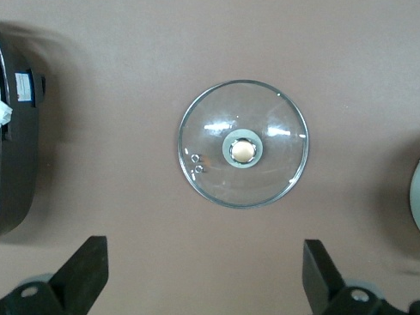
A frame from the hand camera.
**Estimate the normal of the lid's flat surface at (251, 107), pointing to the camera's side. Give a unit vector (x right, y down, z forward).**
(-0.06, 0.18, -0.98)

